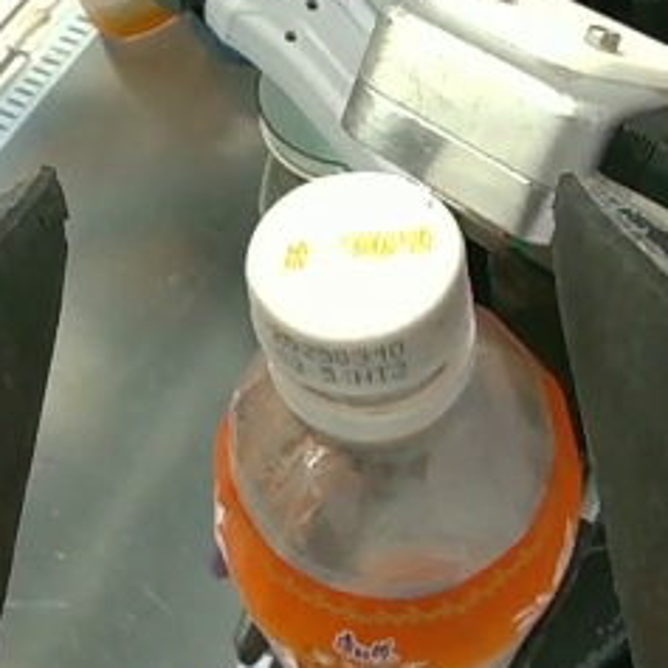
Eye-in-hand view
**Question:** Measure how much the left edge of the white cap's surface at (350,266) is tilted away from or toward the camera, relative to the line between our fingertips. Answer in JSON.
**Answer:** {"direction": "away", "degrees": 10}

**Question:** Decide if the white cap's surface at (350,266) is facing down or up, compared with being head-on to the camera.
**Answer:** up

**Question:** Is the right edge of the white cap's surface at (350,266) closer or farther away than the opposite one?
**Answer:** closer

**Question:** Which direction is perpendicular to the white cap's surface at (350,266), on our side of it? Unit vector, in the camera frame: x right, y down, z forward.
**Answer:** (-0.16, -0.48, -0.86)

